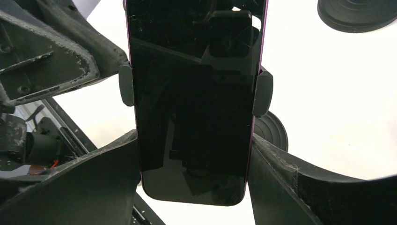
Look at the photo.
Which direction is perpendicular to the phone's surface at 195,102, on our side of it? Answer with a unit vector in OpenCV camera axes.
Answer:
[-0.08, 0.32, -0.94]
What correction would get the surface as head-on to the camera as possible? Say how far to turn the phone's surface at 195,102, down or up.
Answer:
Turn it 16 degrees up
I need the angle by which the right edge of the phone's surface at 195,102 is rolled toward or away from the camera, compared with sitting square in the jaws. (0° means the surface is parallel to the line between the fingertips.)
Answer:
5 degrees toward the camera
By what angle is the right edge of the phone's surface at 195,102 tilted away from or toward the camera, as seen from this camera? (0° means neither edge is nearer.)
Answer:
6 degrees toward the camera
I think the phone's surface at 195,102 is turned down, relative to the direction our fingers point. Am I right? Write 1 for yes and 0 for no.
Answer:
0
